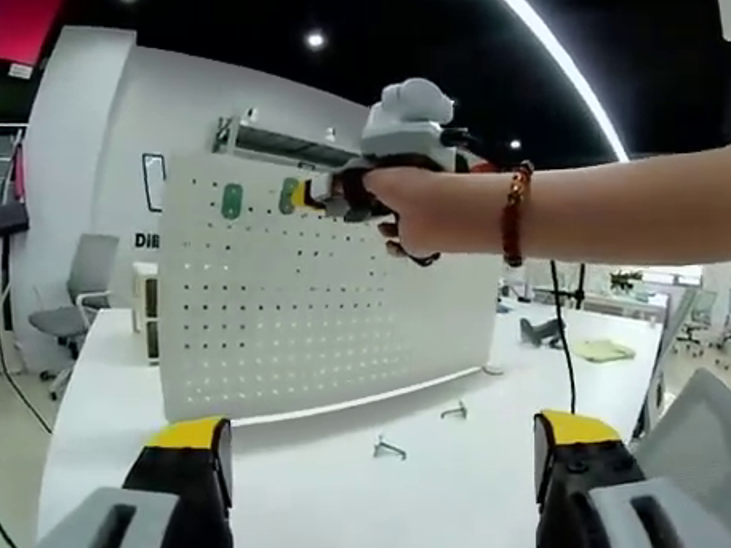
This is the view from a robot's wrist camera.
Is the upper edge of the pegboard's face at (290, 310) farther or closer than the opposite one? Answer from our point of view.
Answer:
Closer.
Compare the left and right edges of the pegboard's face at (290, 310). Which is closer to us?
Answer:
Left.
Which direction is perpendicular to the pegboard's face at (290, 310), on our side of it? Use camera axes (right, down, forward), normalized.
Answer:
[0.59, 0.13, -0.80]
